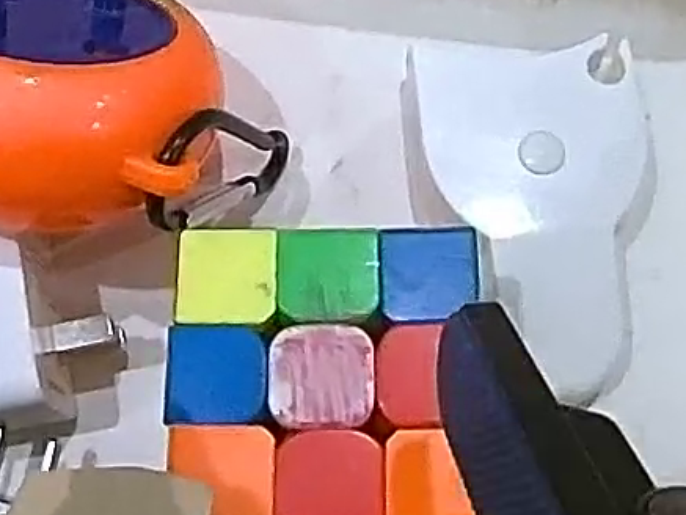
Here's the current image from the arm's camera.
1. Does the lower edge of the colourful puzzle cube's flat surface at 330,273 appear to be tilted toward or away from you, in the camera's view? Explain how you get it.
Normal (right, down, forward): [-0.01, -0.30, -0.95]
Result: toward
